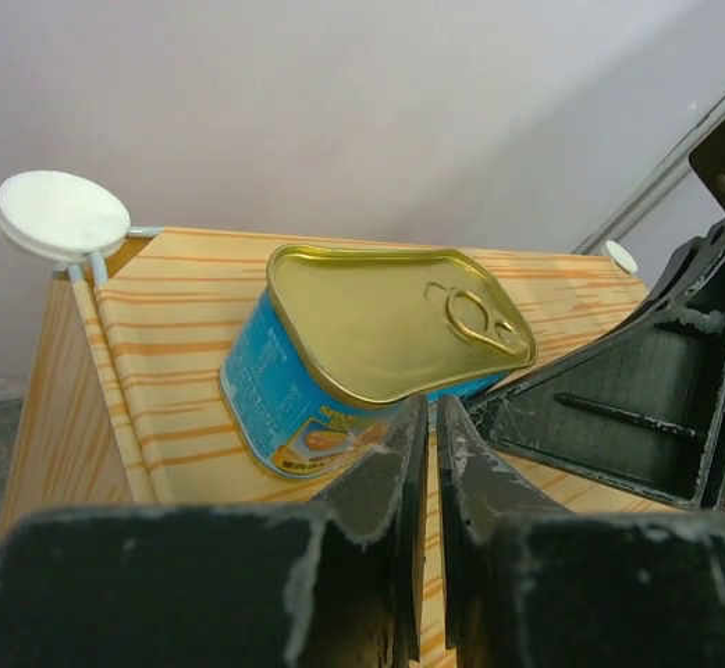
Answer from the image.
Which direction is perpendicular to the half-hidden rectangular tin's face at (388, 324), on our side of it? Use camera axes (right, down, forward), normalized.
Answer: (0.47, -0.60, -0.65)
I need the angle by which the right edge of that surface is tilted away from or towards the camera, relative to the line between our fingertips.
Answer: Away from the camera by 34 degrees
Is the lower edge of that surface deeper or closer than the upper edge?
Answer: Closer
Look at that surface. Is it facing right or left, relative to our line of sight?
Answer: Right
